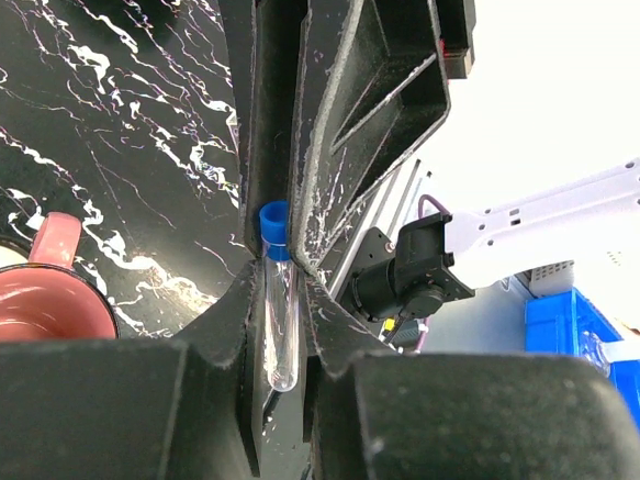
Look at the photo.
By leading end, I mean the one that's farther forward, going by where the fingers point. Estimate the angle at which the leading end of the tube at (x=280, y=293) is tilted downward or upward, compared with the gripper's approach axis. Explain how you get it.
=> Ends: upper (x=274, y=201); lower (x=286, y=391)
Axis, lower to upper (right, down, forward): x=-0.03, y=-0.96, z=-0.29
Fingers: x=-0.04, y=-0.79, z=0.61
Result: 54° upward
